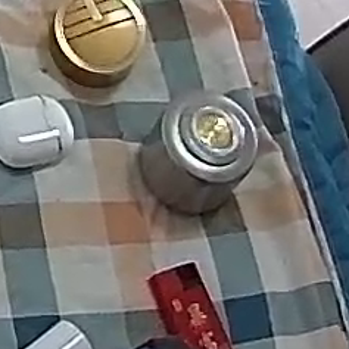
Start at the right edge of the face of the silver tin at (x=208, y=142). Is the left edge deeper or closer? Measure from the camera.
Closer
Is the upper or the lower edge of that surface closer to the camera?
The lower edge
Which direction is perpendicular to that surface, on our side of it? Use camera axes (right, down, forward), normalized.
[0.34, -0.42, -0.84]
